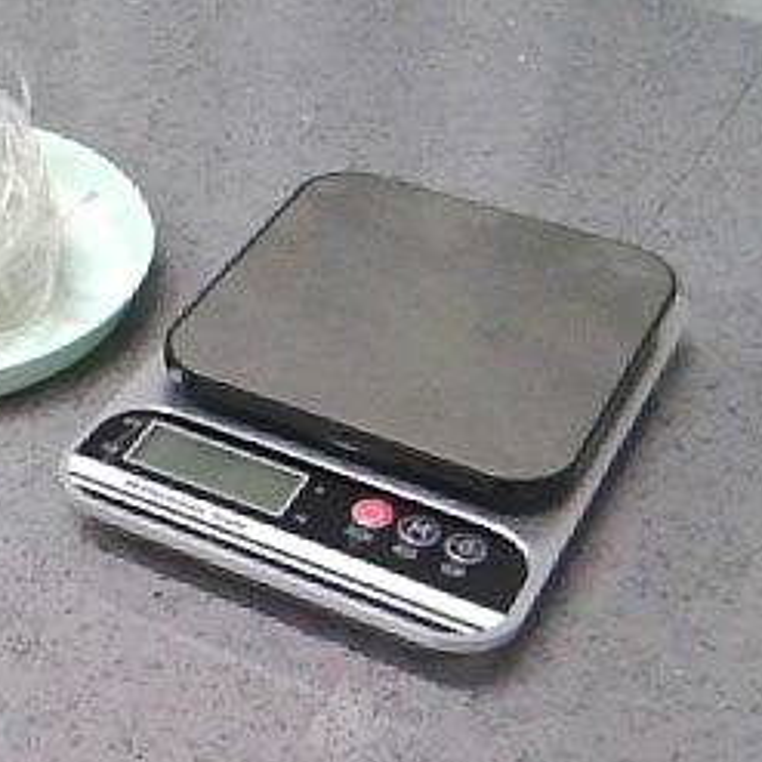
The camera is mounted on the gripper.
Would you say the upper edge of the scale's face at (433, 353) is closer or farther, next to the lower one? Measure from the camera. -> Farther
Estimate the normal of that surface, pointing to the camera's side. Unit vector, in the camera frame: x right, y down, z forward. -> [0.14, -0.79, -0.59]
